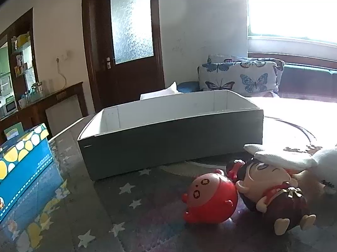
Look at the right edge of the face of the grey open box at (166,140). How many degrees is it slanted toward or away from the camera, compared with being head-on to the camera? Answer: Away by 5 degrees
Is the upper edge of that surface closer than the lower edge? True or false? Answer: True
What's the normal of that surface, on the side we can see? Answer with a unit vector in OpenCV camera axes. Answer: [0.09, 0.35, -0.93]
